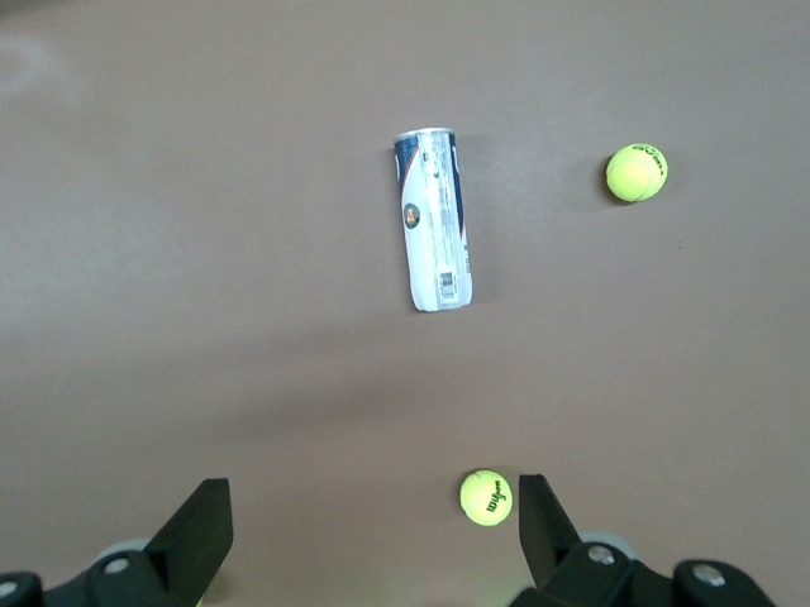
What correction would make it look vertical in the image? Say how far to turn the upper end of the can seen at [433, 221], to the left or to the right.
turn it right by 7 deg
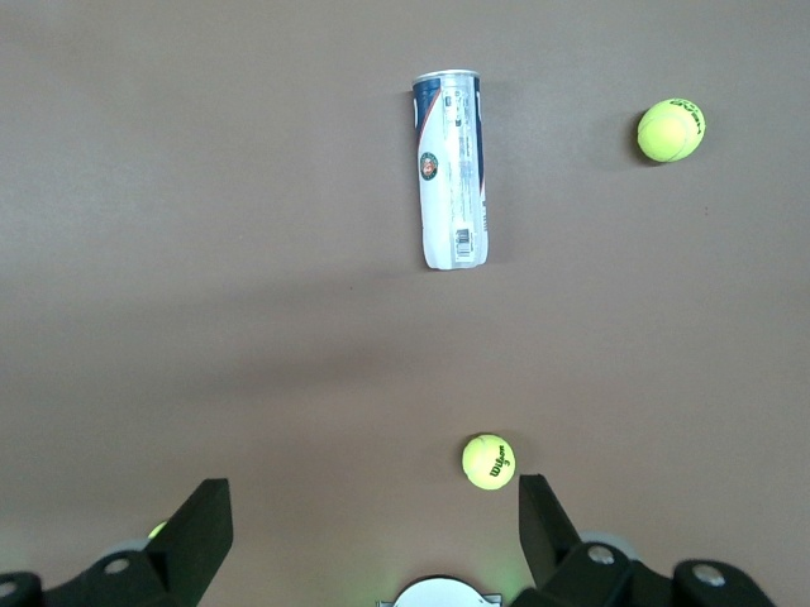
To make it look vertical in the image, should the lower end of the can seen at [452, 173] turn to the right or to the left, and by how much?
turn it left by 3 deg
